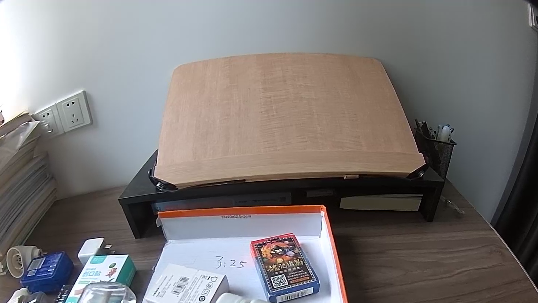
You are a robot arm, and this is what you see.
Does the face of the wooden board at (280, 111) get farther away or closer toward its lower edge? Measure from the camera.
closer

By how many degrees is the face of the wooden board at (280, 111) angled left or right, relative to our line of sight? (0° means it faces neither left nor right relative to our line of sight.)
0°

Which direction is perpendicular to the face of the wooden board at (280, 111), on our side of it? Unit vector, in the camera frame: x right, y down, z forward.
(-0.03, -0.55, -0.84)

